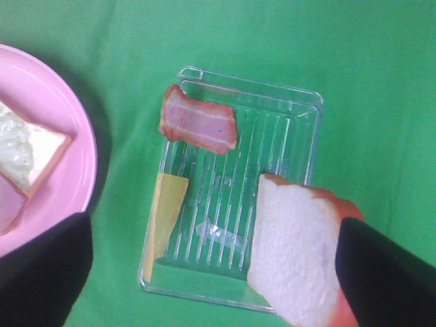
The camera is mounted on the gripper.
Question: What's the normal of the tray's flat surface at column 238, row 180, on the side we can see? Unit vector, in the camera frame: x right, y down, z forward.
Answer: [0.05, 0.00, -1.00]

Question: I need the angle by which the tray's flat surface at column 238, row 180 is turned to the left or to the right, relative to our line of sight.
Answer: 6° to the right

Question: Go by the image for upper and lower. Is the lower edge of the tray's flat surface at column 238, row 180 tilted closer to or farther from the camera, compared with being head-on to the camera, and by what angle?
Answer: 3° farther from the camera

